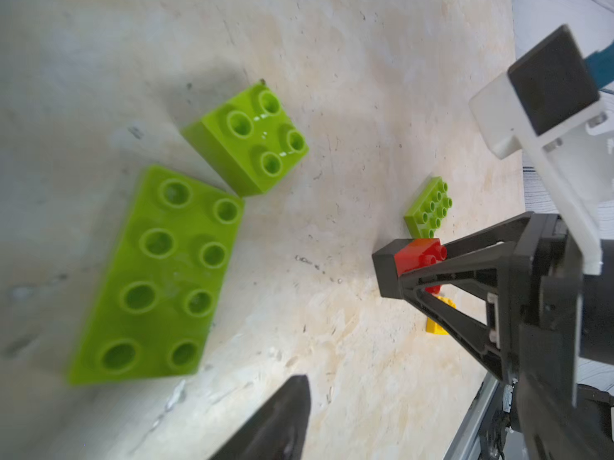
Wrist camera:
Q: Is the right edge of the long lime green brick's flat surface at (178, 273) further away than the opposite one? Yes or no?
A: Yes.
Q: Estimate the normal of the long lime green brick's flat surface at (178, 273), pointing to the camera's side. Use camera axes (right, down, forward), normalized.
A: [0.54, -0.04, -0.84]
